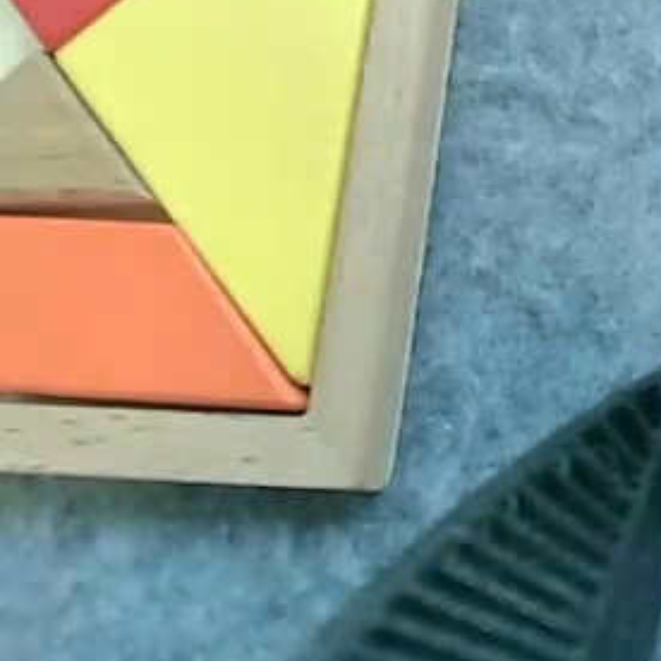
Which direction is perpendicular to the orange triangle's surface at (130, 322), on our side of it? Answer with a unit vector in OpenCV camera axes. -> [-0.46, -0.15, -0.87]
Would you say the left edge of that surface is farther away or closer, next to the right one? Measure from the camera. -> Farther away.
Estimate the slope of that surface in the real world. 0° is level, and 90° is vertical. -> 1 degree.
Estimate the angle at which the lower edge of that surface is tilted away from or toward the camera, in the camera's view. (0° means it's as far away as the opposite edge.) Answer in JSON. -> {"direction": "toward", "degrees": 12}
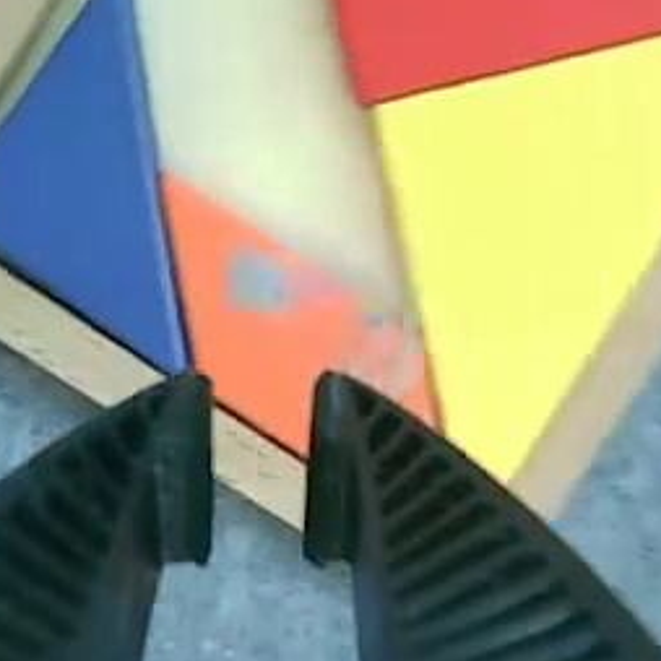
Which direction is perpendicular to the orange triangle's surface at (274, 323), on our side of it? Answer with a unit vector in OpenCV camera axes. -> [-0.02, 0.15, -0.99]
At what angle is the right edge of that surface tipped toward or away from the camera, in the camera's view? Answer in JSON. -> {"direction": "toward", "degrees": 4}
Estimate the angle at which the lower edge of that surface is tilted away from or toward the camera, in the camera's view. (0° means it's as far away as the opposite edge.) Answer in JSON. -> {"direction": "away", "degrees": 9}
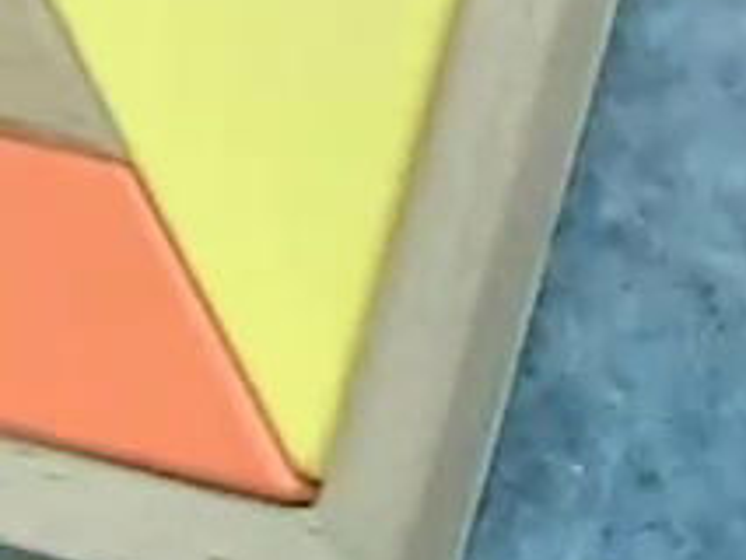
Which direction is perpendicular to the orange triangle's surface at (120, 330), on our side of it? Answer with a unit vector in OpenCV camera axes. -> [-0.50, -0.17, -0.85]
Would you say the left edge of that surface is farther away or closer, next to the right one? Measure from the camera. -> Farther away.
